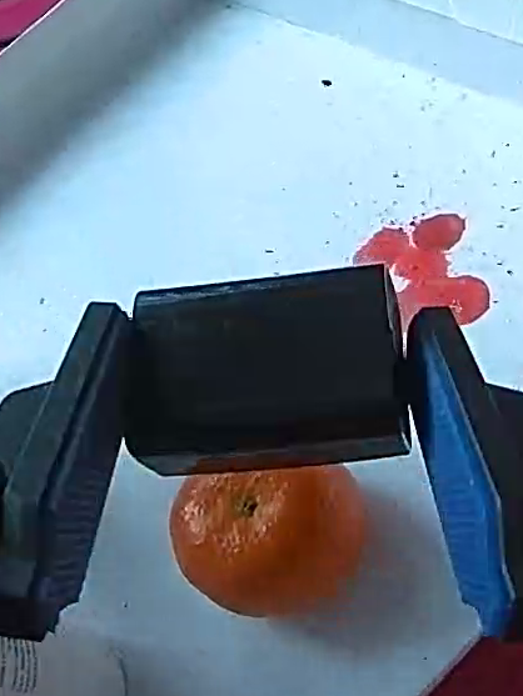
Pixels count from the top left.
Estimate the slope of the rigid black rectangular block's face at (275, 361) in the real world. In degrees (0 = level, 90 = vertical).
15°.
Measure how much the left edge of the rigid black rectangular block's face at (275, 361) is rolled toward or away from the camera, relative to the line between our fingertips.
Away by 10°.
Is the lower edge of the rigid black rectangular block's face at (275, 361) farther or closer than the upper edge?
Closer.
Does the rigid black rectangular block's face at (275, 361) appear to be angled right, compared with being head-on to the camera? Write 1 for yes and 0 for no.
0
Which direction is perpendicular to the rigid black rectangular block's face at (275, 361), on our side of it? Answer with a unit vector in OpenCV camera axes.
[-0.18, -0.32, -0.93]
